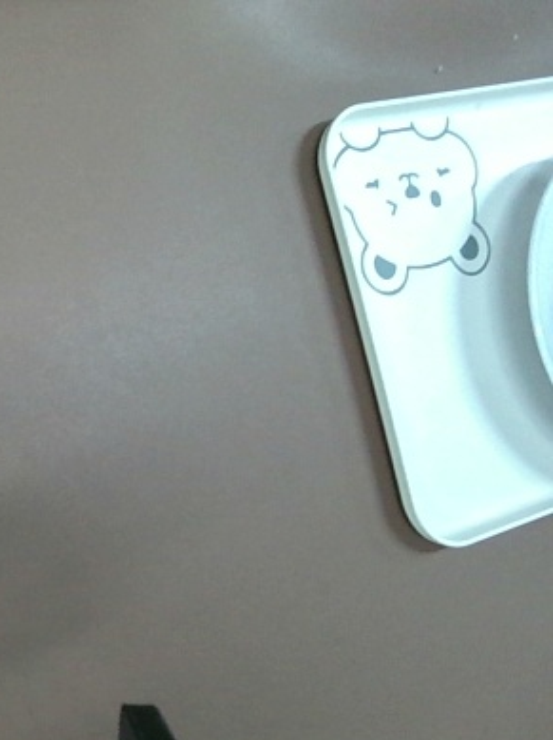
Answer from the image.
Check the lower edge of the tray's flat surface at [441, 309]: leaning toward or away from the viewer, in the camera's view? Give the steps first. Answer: Normal (right, down, forward): [0.64, -0.16, -0.75]
Result: toward
